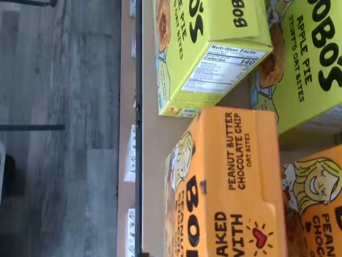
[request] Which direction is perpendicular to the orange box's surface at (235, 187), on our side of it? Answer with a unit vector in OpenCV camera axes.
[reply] x=0.11, y=-0.31, z=-0.94
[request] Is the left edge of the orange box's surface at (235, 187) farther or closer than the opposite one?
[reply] closer
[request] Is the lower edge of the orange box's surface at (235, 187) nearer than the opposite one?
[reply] yes
